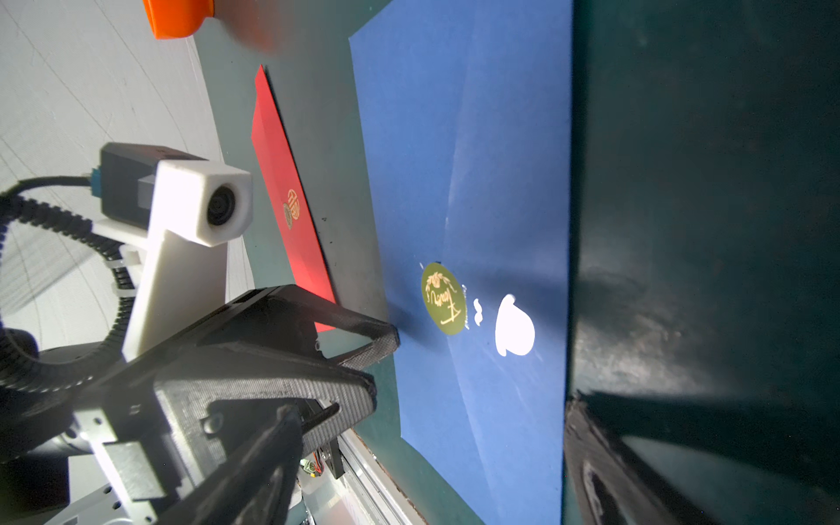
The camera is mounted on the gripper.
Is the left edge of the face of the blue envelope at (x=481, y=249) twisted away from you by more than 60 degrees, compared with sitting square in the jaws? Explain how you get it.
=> Normal (right, down, forward): x=-0.77, y=0.24, z=-0.60
Line between the fingertips: x=1.00, y=0.01, z=-0.03
Result: nope
